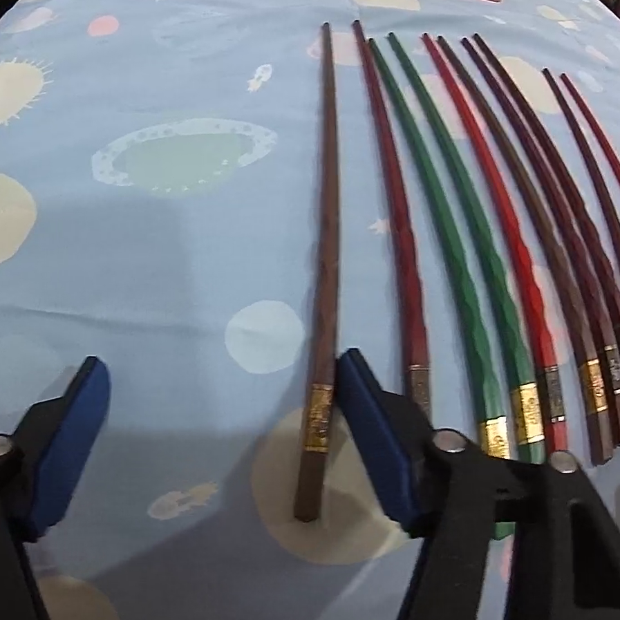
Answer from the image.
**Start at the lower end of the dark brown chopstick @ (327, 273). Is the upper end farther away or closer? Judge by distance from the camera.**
farther away

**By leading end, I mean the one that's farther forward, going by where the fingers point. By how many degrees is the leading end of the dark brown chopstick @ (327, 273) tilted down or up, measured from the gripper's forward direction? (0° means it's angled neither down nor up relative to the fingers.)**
44° up

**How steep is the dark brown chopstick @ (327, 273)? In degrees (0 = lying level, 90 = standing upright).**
0°

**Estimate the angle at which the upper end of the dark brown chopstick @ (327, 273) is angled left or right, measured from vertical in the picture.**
2° right

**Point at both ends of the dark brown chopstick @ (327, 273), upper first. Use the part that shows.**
(324, 23) and (304, 521)

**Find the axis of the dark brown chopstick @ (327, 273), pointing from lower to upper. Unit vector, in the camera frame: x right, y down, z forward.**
x=0.06, y=-0.92, z=0.40

